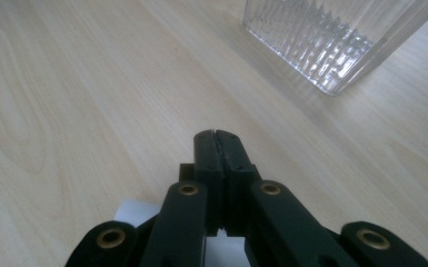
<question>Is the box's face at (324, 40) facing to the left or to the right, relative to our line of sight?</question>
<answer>left</answer>
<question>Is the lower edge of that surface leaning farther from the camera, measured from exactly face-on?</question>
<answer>yes</answer>
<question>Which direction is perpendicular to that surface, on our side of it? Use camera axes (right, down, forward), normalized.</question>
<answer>x=-0.77, y=0.53, z=-0.35</answer>
